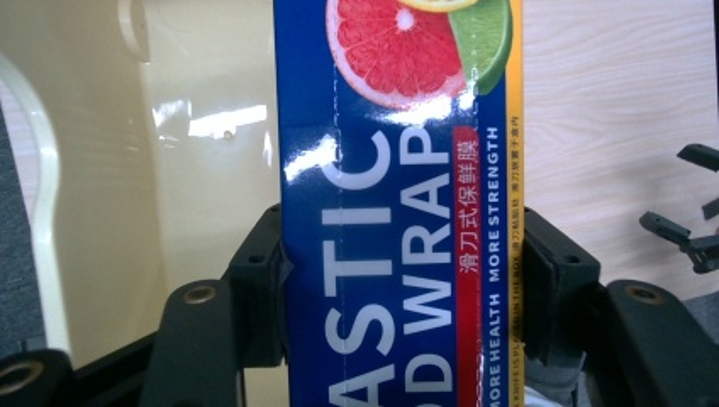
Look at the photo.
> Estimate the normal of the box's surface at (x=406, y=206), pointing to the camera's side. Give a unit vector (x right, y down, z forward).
x=0.02, y=0.03, z=-1.00
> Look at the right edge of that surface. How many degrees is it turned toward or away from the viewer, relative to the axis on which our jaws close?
1° away
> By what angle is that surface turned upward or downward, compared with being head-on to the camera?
2° down
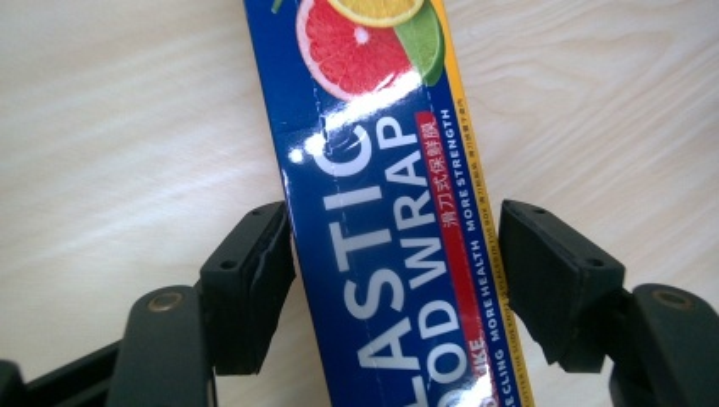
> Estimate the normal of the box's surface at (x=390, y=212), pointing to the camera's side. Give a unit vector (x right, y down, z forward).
x=0.11, y=-0.08, z=-0.99
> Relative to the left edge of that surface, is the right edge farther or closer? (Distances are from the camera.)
Farther
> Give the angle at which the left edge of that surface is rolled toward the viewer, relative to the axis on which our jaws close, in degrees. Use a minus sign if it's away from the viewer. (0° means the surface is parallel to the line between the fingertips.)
7
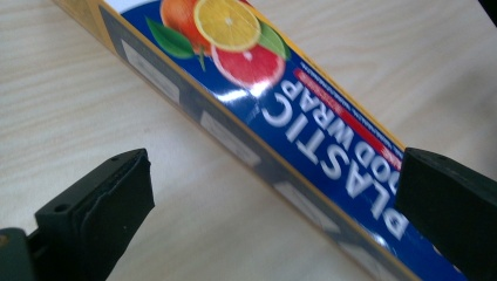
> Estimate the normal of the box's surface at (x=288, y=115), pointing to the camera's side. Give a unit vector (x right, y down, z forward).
x=0.24, y=-0.23, z=-0.94
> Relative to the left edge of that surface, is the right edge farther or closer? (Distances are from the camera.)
Farther
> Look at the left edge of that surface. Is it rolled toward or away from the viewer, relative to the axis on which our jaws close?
Toward
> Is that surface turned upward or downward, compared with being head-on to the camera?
Up
